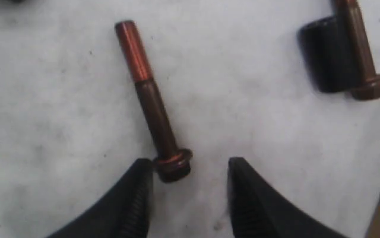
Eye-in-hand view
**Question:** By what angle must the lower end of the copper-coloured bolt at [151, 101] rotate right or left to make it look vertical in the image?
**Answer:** Turn it 19° left

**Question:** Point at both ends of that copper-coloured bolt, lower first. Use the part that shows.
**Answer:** [178, 180] and [123, 21]

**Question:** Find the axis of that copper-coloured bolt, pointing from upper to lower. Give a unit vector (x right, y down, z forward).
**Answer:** [0.31, 0.93, 0.19]

